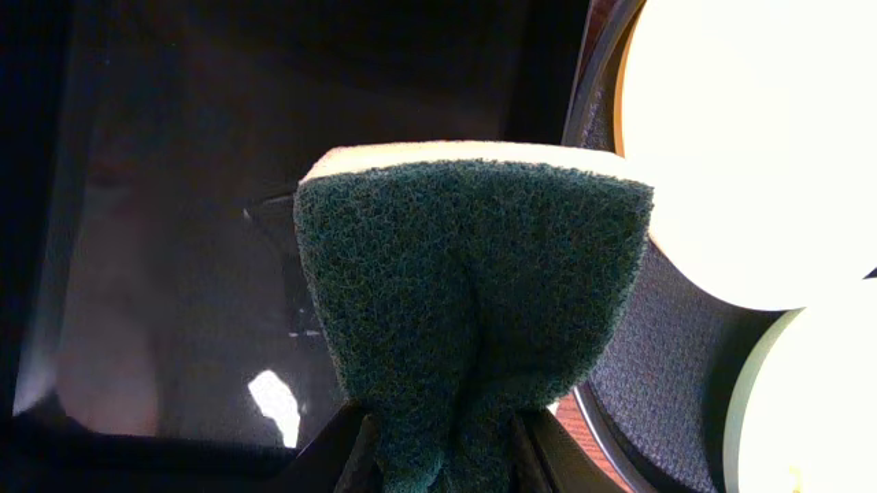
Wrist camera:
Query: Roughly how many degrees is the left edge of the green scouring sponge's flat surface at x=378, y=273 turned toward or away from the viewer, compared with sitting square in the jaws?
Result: 0 deg
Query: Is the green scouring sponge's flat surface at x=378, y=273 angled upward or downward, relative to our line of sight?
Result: downward
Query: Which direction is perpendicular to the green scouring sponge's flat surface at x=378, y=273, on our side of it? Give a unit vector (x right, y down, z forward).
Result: x=0.00, y=0.33, z=-0.94
